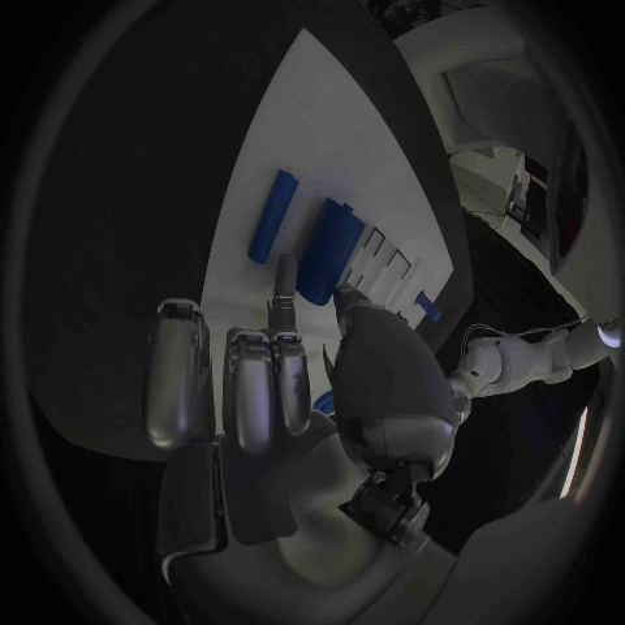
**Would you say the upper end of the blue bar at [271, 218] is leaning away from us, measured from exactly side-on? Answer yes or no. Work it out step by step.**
Ends: upper [290, 174]; lower [255, 262]
Axis, lower to upper (right, down, forward): x=0.50, y=-0.76, z=-0.41
Result: No.

